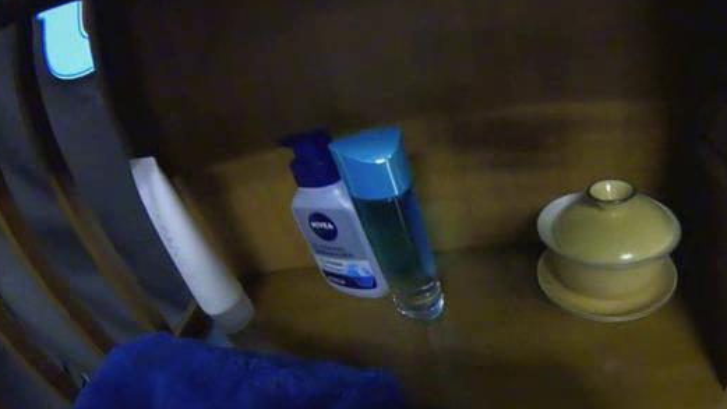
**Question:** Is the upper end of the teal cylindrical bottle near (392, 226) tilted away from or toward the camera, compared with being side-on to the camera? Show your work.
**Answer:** Ends: upper (362, 131); lower (427, 320)
Axis, lower to upper (right, down, forward): x=-0.28, y=-0.82, z=-0.50
Result: toward the camera

